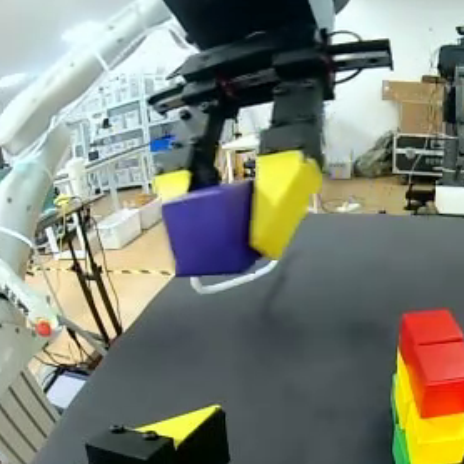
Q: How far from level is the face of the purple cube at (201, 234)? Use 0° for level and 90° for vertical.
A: 80 deg
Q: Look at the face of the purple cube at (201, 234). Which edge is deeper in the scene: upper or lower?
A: the lower edge
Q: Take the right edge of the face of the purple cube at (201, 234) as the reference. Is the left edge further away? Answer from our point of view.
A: yes
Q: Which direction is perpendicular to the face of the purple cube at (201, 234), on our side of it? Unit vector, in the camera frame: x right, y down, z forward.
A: x=-0.40, y=0.21, z=-0.89
